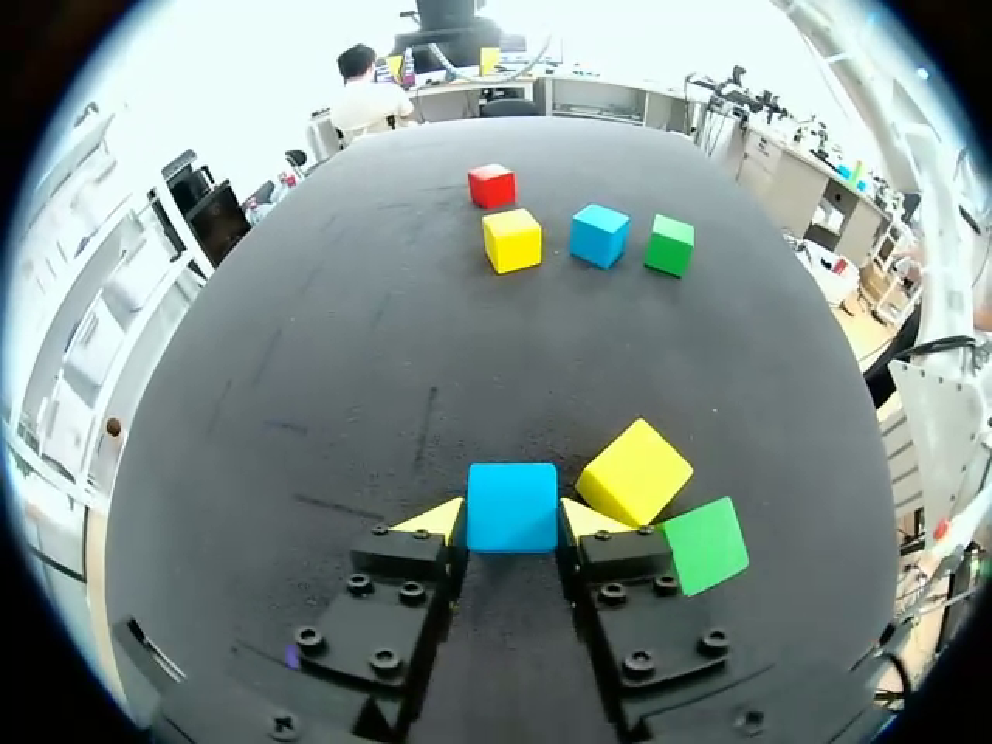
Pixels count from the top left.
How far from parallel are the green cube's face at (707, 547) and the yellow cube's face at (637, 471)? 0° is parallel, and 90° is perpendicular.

1 deg

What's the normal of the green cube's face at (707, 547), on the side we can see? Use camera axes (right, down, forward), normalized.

(-0.09, -0.56, -0.83)

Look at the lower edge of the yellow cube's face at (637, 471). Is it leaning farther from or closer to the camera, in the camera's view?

closer to the camera

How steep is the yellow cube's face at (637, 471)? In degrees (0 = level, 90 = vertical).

2 deg

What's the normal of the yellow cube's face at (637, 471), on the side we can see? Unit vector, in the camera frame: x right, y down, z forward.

(-0.10, -0.57, -0.81)

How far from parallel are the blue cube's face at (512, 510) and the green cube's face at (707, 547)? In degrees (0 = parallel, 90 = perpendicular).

2 deg

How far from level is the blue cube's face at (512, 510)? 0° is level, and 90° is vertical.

1 deg

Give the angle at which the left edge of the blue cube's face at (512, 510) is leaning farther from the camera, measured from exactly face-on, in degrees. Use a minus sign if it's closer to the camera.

2

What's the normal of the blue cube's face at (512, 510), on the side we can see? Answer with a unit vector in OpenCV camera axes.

(-0.08, -0.53, -0.84)

